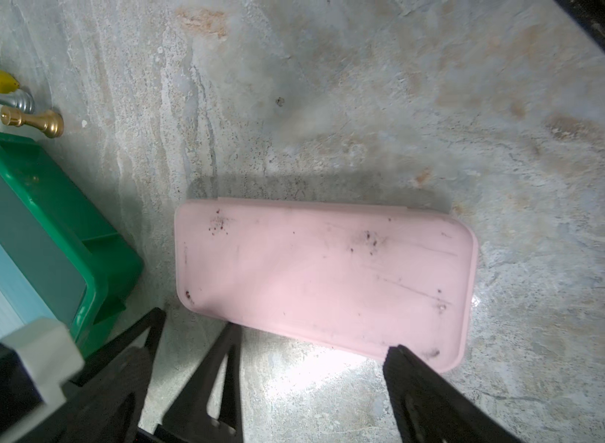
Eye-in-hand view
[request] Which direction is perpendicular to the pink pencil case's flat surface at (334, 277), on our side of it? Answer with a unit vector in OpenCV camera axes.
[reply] (-0.22, 0.15, -0.96)
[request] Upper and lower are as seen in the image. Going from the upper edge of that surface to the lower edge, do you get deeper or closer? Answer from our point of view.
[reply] Deeper.
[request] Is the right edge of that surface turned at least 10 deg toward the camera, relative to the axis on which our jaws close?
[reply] Yes.
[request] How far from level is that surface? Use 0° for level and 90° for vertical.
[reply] 1 deg.
